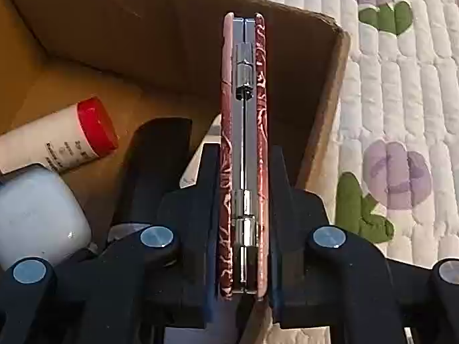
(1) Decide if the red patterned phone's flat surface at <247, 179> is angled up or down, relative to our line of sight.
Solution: Up
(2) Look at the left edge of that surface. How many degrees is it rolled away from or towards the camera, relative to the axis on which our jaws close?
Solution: 2 degrees towards
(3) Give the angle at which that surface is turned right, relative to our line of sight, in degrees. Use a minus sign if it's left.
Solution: 3
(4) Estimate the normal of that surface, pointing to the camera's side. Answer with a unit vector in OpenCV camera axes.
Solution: [0.01, -0.27, -0.96]
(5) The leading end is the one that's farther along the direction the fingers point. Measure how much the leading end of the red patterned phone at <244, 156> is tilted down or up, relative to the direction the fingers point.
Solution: 44 degrees up
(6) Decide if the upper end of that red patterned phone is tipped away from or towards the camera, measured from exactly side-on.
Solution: Away
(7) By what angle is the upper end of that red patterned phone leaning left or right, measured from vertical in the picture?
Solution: 0 degrees
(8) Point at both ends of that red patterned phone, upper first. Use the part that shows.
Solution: <242, 13> and <244, 298>
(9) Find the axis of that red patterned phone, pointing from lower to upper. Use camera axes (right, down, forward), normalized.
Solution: [0.01, -0.97, 0.25]
